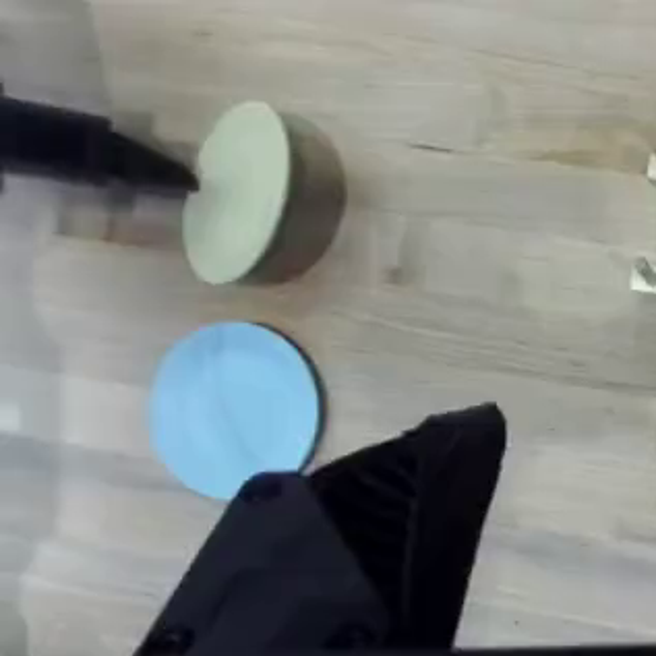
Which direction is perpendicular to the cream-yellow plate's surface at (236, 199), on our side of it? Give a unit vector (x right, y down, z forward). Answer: [-0.68, -0.14, -0.72]
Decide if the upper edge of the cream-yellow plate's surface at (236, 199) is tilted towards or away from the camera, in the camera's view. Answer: Away.
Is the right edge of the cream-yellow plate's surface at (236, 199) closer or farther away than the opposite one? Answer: Closer.
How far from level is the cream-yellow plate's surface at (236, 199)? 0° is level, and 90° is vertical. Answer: 15°.
